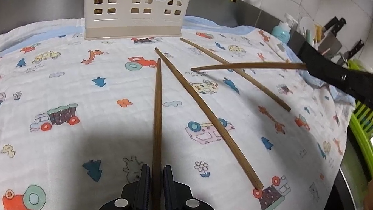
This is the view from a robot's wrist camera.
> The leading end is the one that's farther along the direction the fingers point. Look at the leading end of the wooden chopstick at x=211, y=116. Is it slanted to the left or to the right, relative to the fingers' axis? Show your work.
Ends: upper x=154, y=48; lower x=260, y=190
Axis, lower to upper (right, down, forward): (-0.50, -0.69, 0.52)
Fingers: (-0.19, -0.13, 0.97)
Result: To the left
